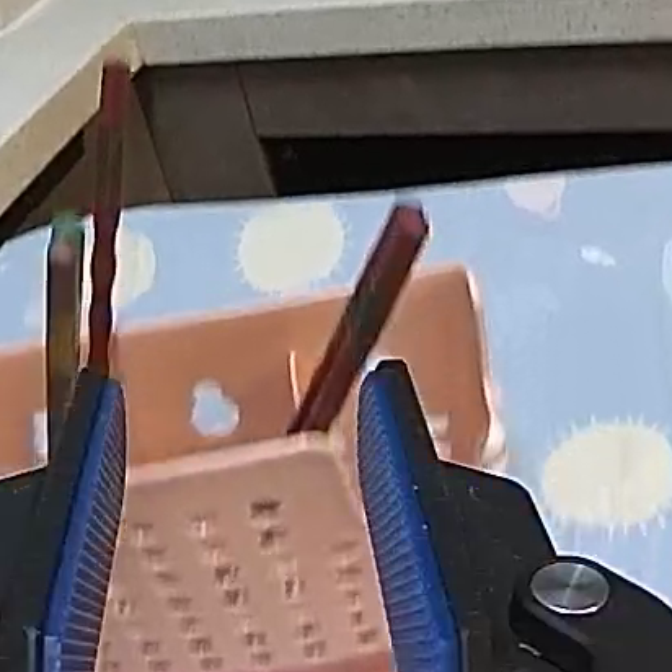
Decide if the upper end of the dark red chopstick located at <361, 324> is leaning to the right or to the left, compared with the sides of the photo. right
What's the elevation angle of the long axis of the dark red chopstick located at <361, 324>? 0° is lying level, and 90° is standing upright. 61 deg
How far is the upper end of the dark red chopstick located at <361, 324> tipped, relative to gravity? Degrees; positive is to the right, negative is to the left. 28
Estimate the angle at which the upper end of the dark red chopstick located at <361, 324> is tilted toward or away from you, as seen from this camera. 42 deg toward
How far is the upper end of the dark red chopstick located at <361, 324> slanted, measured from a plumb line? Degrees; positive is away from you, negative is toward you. -8
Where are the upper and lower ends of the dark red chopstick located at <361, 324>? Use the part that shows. <418, 206> and <303, 440>
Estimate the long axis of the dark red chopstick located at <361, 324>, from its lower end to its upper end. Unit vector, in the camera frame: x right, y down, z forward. [0.31, -0.67, -0.67]
